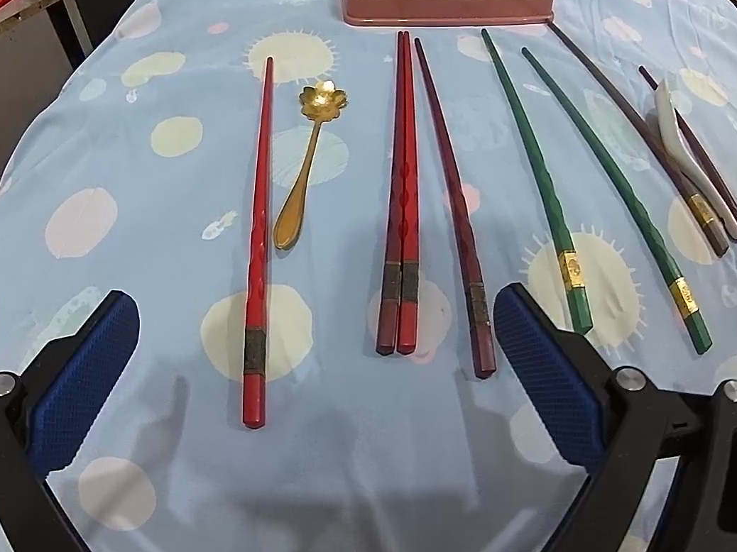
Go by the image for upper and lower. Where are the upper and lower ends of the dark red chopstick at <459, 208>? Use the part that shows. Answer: <416, 39> and <487, 378>
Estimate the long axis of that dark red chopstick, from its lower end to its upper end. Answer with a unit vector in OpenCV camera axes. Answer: [-0.03, -0.86, 0.50]
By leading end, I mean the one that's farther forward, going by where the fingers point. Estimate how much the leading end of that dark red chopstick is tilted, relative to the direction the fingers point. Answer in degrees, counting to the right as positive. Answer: 4
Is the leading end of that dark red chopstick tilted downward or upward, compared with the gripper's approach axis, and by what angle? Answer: up by 30°
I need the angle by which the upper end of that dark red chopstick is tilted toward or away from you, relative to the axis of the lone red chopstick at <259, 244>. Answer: away by 1°
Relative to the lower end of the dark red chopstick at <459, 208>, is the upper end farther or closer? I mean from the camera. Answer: farther
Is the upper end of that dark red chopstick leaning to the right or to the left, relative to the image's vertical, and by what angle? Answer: left by 12°
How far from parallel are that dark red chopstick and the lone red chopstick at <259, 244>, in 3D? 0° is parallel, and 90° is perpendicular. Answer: 5°
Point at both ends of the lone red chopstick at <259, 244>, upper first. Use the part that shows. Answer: <270, 57> and <253, 429>
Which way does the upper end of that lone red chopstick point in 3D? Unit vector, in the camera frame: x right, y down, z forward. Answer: [-0.12, -0.85, 0.51]
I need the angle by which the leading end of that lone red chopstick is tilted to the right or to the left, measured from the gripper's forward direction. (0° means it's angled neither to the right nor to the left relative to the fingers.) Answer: left by 2°
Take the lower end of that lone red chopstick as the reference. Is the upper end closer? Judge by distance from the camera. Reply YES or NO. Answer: NO
